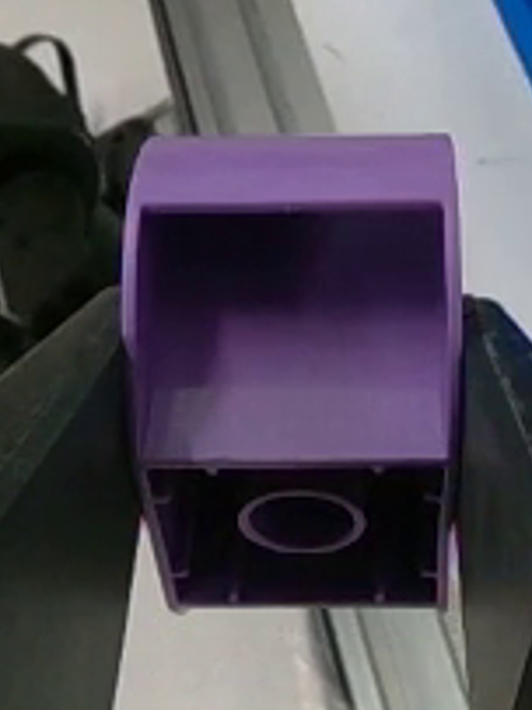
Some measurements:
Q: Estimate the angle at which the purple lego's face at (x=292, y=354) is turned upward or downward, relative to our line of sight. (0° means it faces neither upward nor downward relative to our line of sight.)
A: 16° upward
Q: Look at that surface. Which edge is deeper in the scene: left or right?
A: the left edge
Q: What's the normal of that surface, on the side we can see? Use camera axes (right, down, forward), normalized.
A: [-0.18, -0.28, -0.94]
